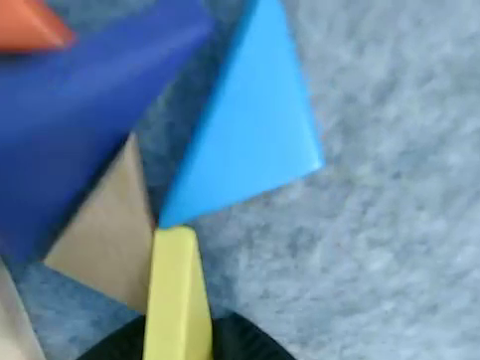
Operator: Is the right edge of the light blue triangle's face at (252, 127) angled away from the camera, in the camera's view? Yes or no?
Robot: yes
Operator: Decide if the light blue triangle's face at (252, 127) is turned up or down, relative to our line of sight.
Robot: down
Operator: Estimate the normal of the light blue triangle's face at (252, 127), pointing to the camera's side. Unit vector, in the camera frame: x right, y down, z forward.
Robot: [0.11, 0.46, -0.88]
